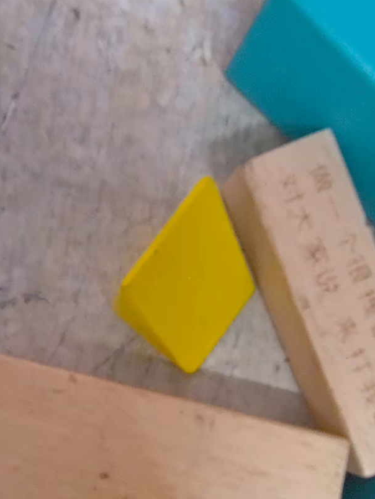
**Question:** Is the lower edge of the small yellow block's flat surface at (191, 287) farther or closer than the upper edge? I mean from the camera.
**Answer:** farther

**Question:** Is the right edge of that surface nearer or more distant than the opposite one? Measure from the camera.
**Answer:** more distant

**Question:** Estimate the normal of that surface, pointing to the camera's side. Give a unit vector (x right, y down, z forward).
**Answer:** x=0.69, y=0.28, z=-0.67

